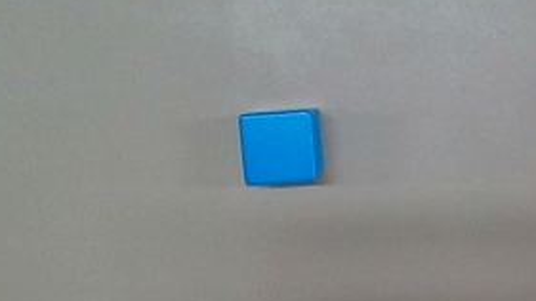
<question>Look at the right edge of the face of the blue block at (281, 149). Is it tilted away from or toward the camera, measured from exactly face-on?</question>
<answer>Toward the camera.</answer>
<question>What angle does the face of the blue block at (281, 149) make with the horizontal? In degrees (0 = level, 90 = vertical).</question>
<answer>1 degree.</answer>
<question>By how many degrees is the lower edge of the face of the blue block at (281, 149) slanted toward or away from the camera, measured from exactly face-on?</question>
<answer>6 degrees away from the camera.</answer>
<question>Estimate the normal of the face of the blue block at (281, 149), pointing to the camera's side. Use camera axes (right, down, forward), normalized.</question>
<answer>(-0.20, 0.10, -0.97)</answer>
